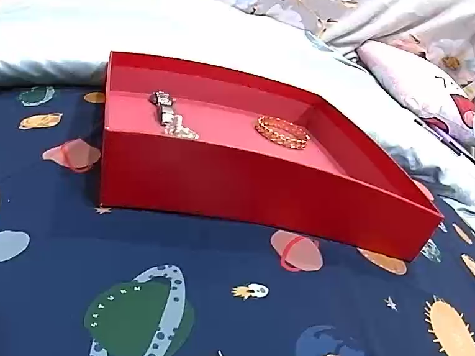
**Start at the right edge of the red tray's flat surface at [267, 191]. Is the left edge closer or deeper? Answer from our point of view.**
closer

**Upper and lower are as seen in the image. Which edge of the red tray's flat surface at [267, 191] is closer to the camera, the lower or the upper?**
upper

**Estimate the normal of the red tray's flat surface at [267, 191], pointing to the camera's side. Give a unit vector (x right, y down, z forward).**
(0.22, 0.53, -0.82)

